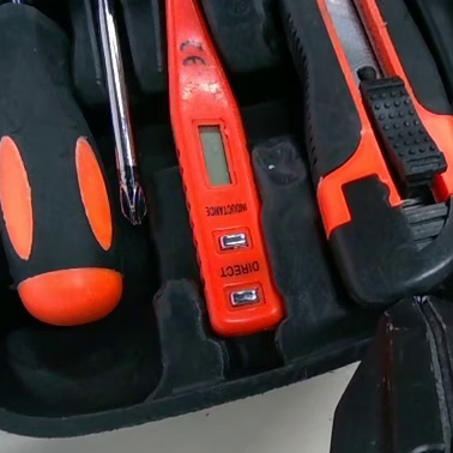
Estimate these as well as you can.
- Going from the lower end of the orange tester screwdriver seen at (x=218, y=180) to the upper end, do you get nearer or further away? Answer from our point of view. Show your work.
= Ends: upper (x=182, y=0); lower (x=249, y=333)
Axis, lower to upper (right, down, forward): x=-0.16, y=-0.90, z=0.40
Result: Further away.
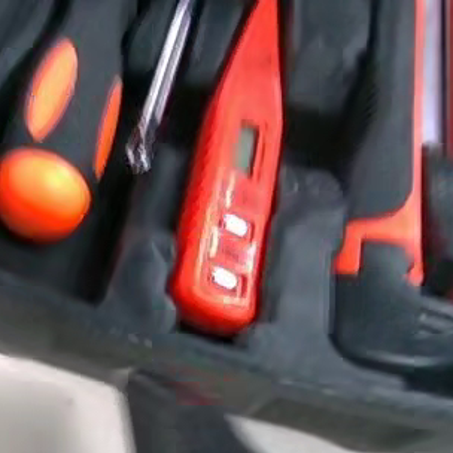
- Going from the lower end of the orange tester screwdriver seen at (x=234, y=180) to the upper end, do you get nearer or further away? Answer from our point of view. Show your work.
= Ends: upper (x=266, y=0); lower (x=207, y=334)
Axis, lower to upper (right, down, forward): x=0.10, y=-0.73, z=0.68
Result: Further away.
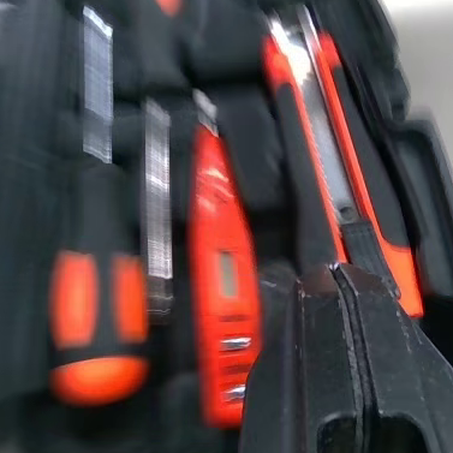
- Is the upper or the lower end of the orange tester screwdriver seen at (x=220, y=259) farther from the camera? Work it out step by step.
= Ends: upper (x=208, y=91); lower (x=234, y=427)
Axis, lower to upper (right, down, forward): x=-0.07, y=-0.83, z=0.55
Result: The upper end.
